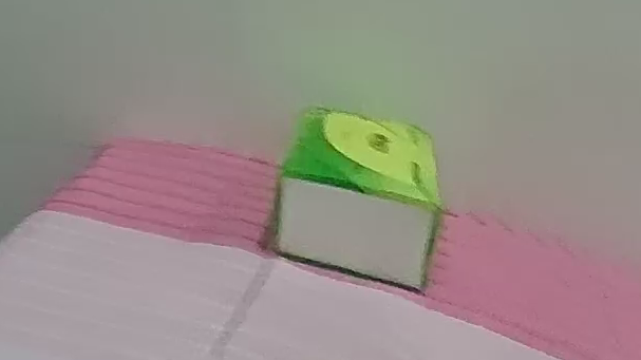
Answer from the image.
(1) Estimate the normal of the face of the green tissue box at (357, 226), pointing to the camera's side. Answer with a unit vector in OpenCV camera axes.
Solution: (-0.10, 0.35, -0.93)
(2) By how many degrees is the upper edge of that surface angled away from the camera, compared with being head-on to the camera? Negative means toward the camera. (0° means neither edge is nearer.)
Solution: -25
